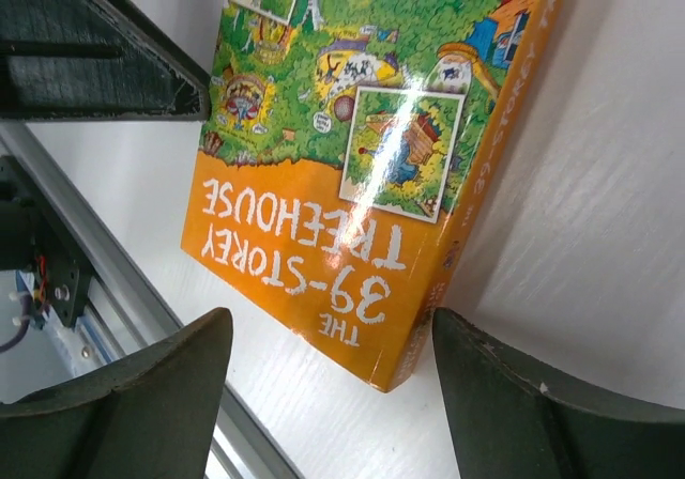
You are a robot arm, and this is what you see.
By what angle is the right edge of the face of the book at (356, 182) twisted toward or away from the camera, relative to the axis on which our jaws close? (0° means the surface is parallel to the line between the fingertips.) toward by 38°
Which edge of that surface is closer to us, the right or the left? right
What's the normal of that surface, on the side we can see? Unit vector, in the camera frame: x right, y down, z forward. [-0.61, 0.07, -0.79]
